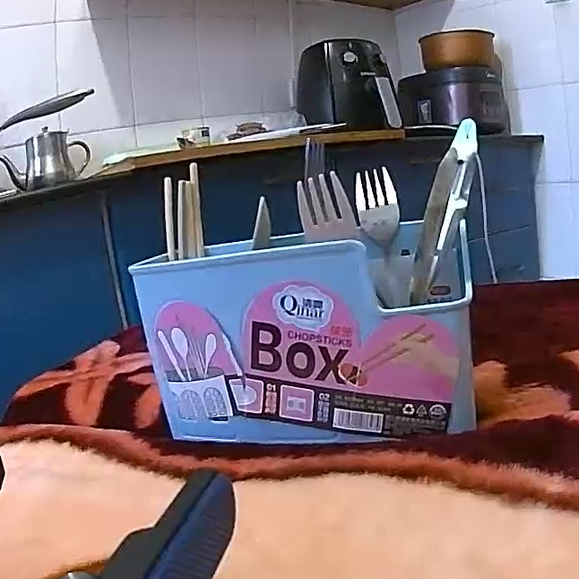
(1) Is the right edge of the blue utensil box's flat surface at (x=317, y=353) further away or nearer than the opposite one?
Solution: nearer
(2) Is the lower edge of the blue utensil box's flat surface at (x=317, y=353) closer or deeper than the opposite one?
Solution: deeper
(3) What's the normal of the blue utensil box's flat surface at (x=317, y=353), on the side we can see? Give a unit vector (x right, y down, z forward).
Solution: (-0.28, 0.23, -0.93)
